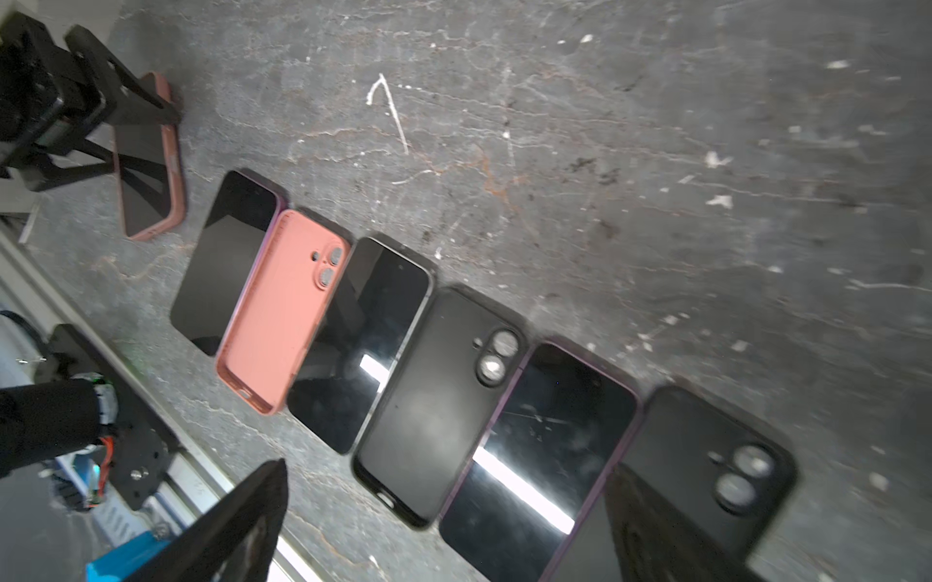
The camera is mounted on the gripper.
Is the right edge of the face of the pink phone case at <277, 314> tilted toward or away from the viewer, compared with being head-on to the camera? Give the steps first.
Normal (right, down, forward): [-0.21, -0.06, -0.98]
Result: Toward the viewer.
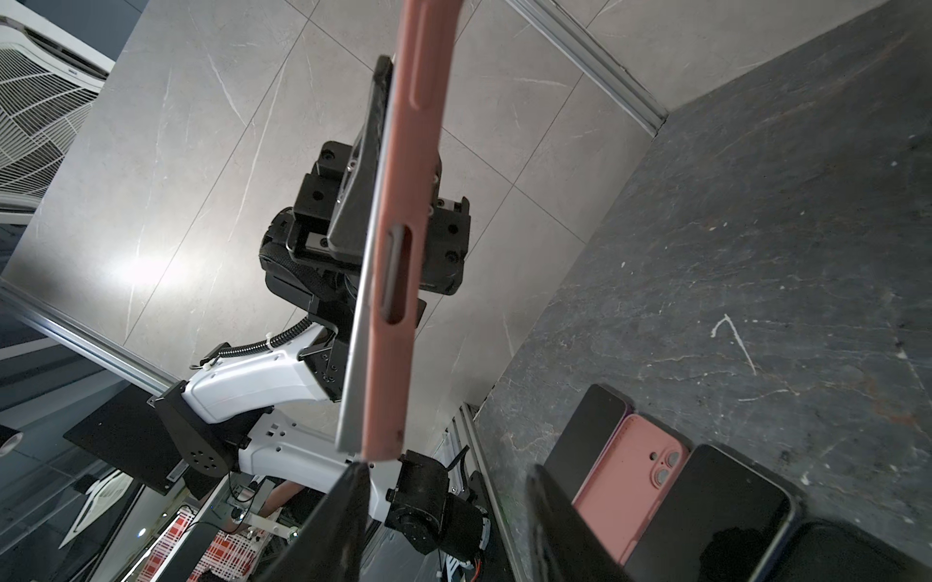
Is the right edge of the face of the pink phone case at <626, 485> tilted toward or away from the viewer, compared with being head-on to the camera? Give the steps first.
Normal (right, down, forward): [-0.81, -0.55, -0.20]
Result: Toward the viewer.
